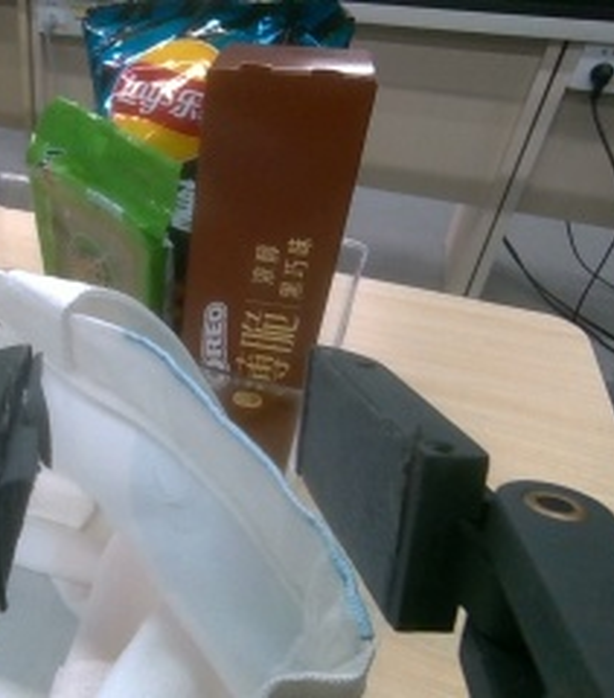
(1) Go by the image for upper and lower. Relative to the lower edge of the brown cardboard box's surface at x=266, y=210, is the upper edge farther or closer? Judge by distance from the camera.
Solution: Closer.
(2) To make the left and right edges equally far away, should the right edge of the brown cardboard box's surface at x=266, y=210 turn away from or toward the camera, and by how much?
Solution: Turn it 6 degrees away from the camera.
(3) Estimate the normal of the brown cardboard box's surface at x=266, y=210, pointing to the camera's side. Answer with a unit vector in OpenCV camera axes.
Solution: [-0.05, 0.55, -0.83]
